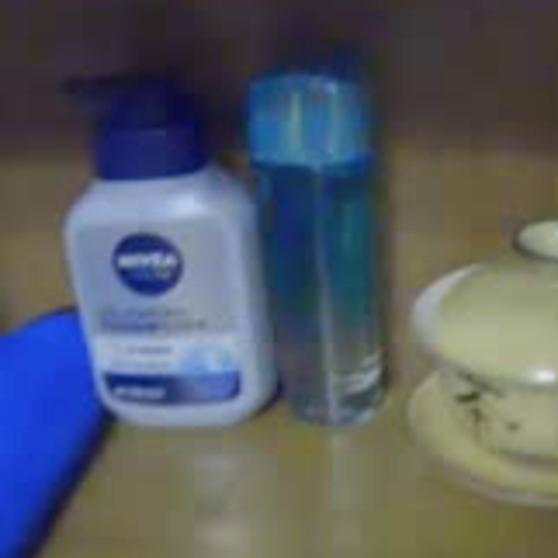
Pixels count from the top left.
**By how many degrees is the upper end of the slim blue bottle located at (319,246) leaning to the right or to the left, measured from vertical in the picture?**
to the left by 6 degrees

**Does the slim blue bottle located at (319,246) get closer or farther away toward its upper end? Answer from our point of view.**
closer

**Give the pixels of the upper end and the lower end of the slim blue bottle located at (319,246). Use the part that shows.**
(302,68) and (339,426)

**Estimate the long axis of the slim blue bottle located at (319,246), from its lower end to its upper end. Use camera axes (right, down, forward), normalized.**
(-0.11, -0.88, -0.45)

